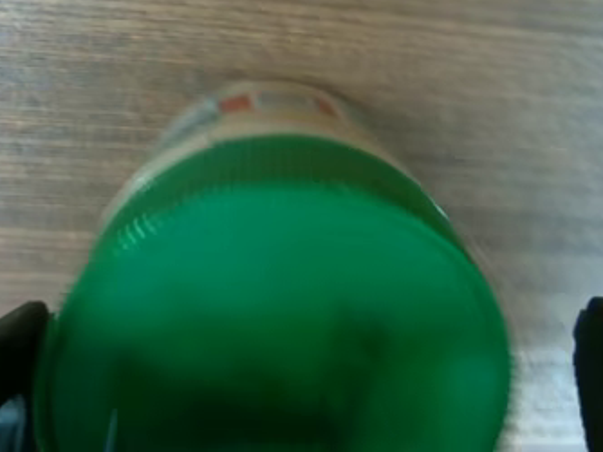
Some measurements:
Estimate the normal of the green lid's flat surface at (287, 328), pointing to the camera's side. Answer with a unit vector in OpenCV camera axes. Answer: x=0.07, y=0.40, z=-0.91
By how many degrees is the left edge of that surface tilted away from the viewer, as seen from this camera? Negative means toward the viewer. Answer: -3
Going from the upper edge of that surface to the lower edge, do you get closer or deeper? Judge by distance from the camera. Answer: deeper
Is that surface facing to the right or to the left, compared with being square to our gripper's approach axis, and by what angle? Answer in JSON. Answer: {"direction": "right", "degrees": 6}
